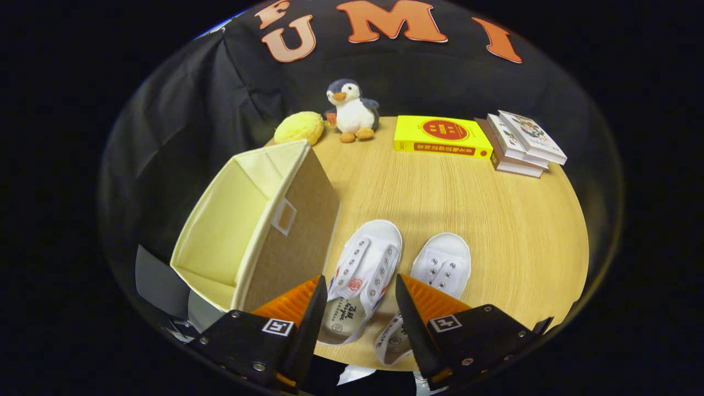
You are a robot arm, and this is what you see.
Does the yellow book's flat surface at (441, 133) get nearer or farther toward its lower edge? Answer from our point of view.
nearer

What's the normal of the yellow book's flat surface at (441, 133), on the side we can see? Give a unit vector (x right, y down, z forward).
(-0.24, -0.59, -0.77)

